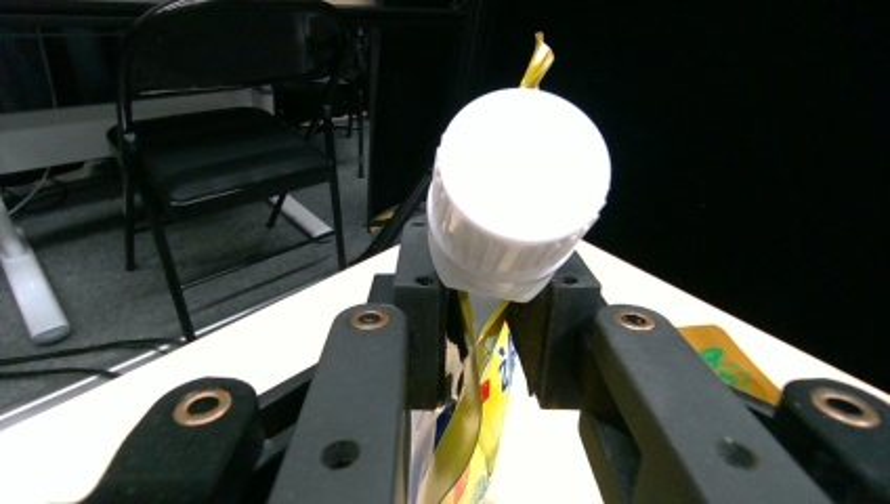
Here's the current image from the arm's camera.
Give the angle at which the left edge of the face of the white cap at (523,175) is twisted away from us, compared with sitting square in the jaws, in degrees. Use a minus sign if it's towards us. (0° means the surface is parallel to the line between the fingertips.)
1
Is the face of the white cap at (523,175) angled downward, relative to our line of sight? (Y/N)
N
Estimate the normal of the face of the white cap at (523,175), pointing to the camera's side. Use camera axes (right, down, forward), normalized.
x=-0.02, y=-0.22, z=-0.98
